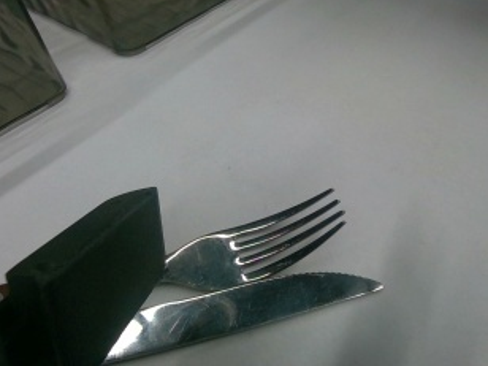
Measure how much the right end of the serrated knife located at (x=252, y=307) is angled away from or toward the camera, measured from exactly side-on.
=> 3° away.
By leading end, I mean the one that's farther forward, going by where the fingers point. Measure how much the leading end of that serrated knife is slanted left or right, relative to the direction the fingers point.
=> 74° right.
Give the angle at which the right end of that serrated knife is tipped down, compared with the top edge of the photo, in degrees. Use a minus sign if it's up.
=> -14
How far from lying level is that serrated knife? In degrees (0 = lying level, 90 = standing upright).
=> 0°.
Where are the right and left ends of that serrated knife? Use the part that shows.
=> (x=379, y=275) and (x=104, y=342)
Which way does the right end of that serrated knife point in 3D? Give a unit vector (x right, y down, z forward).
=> [0.98, -0.16, 0.09]
